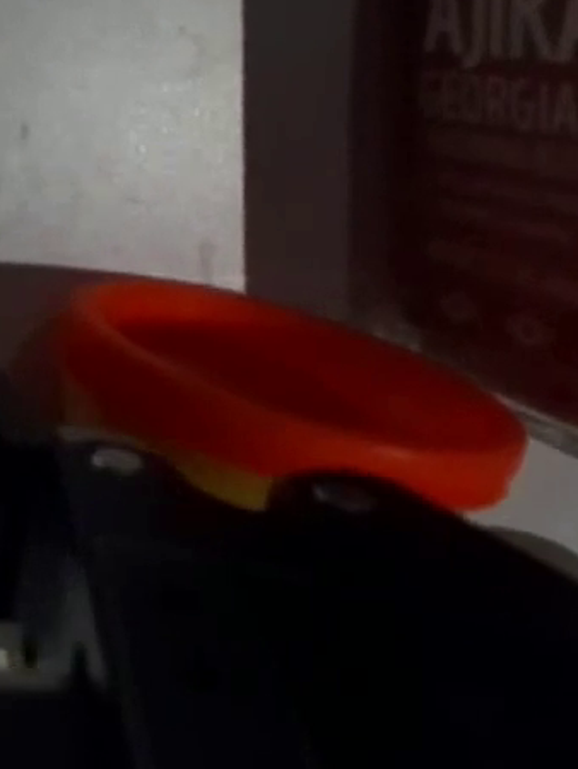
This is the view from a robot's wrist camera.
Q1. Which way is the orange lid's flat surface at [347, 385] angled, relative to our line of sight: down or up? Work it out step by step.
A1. Normal (right, down, forward): (0.25, -0.86, -0.45)
Result: Up.

